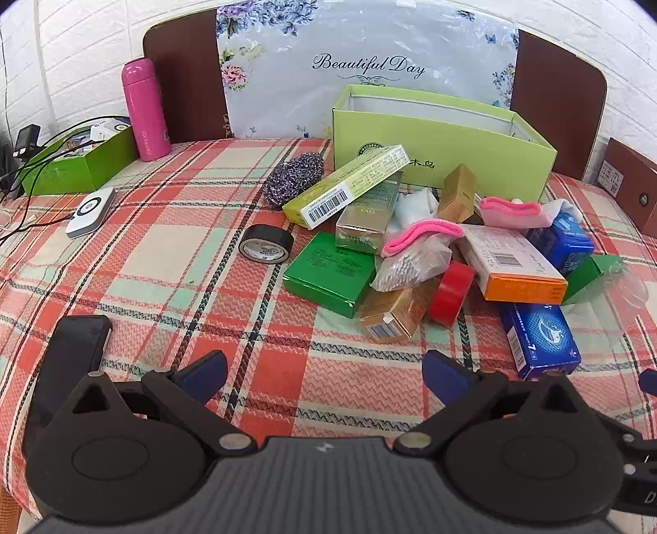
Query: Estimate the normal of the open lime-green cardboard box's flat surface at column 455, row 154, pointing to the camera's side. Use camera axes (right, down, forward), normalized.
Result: (-0.17, 0.73, -0.66)
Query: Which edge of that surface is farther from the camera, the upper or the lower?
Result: Lower.
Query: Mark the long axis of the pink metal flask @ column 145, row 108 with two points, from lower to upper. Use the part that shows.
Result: column 157, row 159 and column 136, row 58
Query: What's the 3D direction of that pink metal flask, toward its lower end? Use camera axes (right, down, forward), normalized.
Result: (0.03, 0.76, 0.65)
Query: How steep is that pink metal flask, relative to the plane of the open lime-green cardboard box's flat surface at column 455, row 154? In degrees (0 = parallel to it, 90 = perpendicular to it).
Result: 7°.
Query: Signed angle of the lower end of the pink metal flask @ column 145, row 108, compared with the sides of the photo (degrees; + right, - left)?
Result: 12
